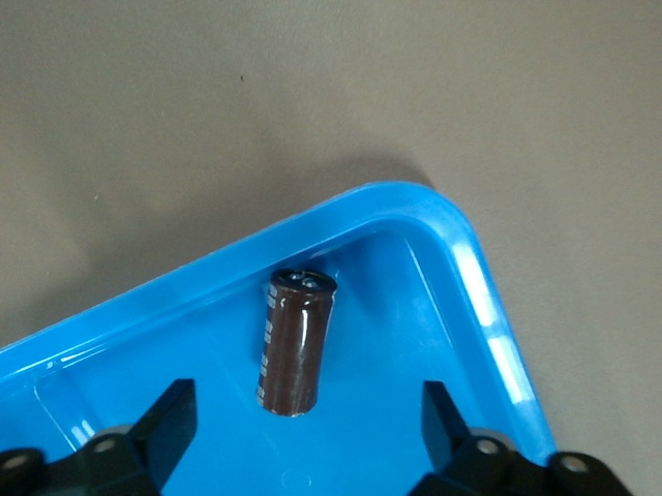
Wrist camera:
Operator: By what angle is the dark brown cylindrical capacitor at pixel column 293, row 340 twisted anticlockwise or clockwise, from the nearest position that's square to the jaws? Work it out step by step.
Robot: Ends: lower column 286, row 415; upper column 300, row 270
Axis, upper to lower (right, down, forward): (-0.11, 0.97, 0.24)
Fingers: (0.01, -0.08, 1.00)
Result: clockwise by 8°
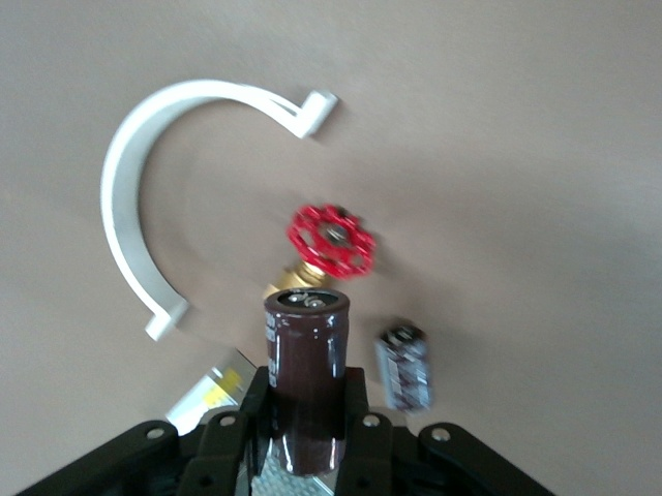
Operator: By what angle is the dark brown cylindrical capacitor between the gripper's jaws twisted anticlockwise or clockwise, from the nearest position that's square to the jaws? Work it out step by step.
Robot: Ends: lower column 310, row 474; upper column 303, row 289
Axis, upper to lower (right, down, forward): (0.03, 0.99, 0.13)
Fingers: (0.01, -0.08, 1.00)
Result: 0°
